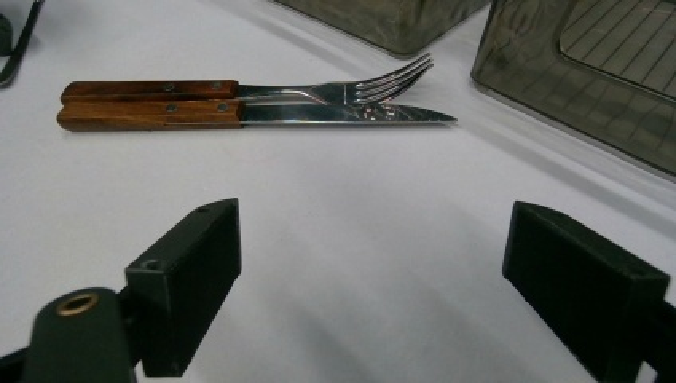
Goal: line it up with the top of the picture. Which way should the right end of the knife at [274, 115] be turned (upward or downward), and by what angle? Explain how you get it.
Ends: right [455, 116]; left [57, 115]
Result: 0 degrees

